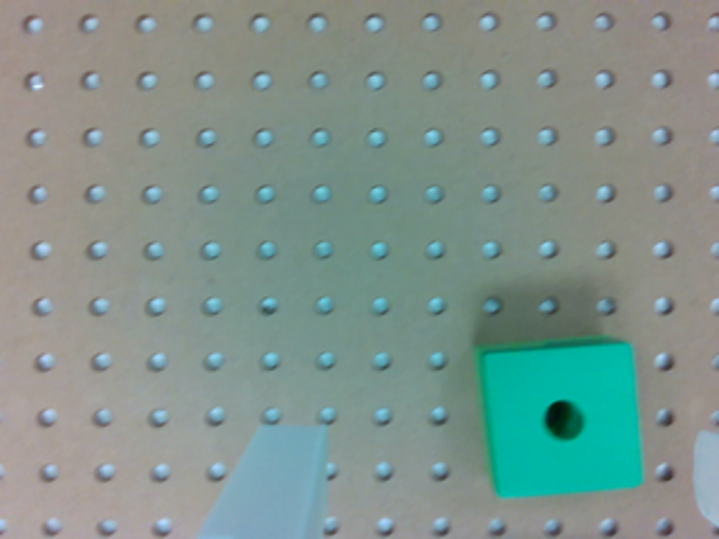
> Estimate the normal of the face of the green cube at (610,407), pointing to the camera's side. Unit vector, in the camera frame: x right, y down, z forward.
x=0.00, y=0.01, z=-1.00
